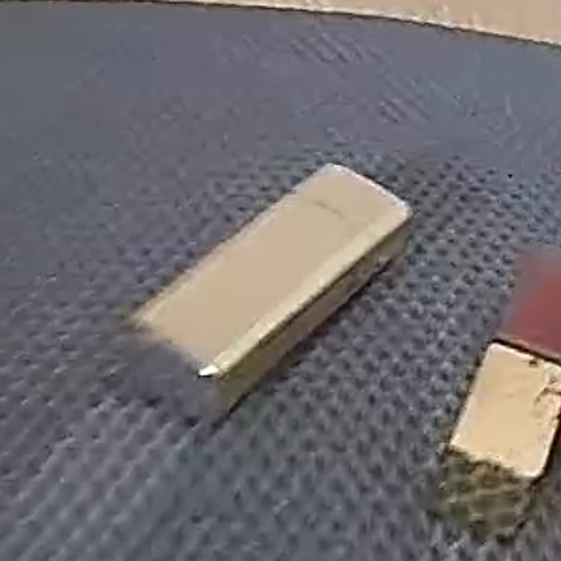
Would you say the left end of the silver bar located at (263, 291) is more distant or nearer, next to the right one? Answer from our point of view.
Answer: Nearer
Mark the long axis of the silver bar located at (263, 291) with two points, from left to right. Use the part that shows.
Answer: (139, 399) and (390, 188)
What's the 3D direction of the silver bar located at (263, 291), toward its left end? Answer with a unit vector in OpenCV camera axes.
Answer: [-0.58, 0.50, -0.64]
